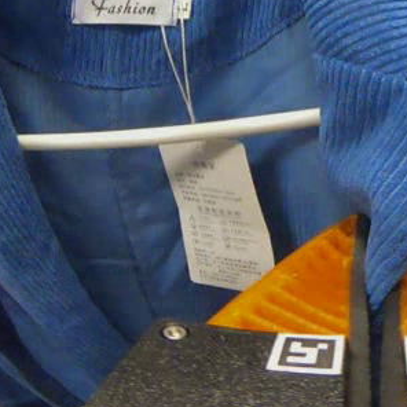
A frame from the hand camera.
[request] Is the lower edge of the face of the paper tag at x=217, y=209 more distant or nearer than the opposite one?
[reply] More distant.
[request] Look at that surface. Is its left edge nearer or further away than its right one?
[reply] Further away.
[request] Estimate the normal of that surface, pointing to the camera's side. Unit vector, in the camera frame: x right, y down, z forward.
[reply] x=-0.35, y=0.42, z=-0.84
